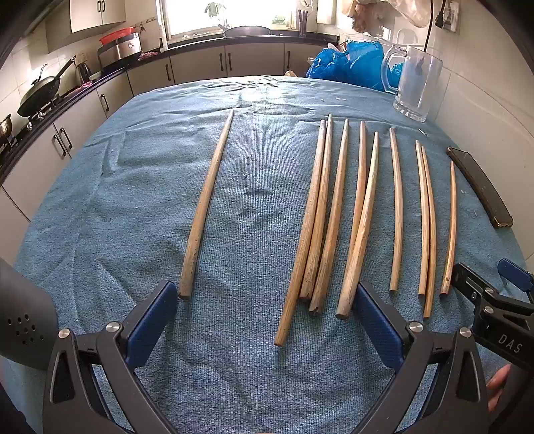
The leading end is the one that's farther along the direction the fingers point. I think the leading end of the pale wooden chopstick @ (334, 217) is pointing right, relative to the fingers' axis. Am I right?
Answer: yes
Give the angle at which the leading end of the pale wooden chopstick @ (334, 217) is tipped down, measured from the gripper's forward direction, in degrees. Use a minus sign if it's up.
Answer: -39
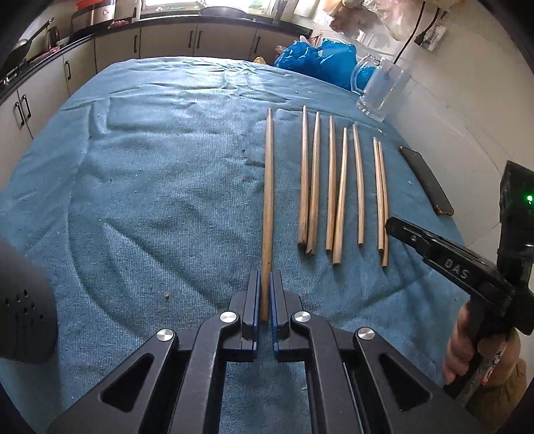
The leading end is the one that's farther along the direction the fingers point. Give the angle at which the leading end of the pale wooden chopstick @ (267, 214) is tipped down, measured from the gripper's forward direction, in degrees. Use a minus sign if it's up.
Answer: -42
